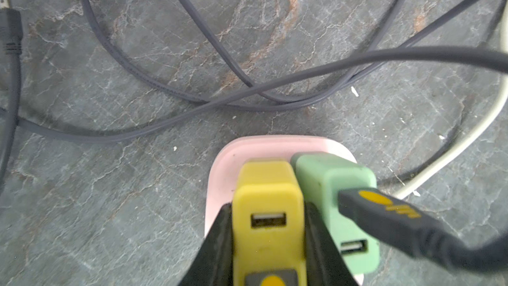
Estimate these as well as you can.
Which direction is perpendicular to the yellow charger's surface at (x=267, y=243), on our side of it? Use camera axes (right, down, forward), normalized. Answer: x=0.00, y=0.13, z=-0.99
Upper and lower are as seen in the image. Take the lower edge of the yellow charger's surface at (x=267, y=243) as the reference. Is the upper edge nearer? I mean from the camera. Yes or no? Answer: yes
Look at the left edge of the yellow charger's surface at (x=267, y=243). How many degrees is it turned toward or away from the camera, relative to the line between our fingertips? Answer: 4° toward
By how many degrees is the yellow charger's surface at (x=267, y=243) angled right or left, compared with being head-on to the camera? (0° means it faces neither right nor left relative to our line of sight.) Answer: 4° right
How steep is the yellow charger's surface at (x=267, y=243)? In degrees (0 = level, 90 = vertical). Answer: 3°
